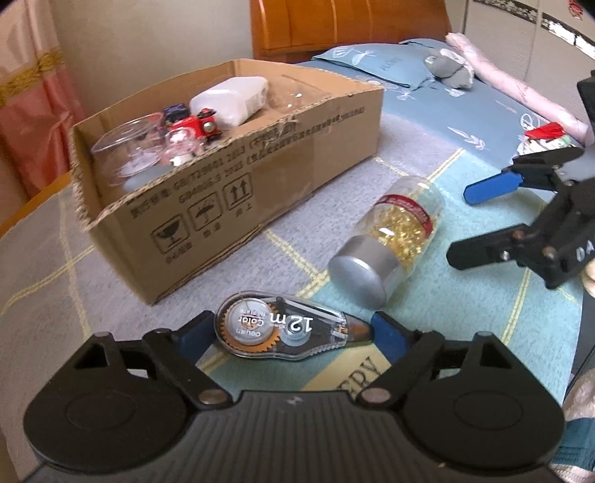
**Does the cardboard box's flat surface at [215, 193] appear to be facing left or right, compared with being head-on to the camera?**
right

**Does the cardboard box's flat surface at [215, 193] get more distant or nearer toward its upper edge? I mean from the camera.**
nearer

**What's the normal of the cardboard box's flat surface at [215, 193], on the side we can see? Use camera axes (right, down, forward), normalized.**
[0.70, 0.53, -0.48]

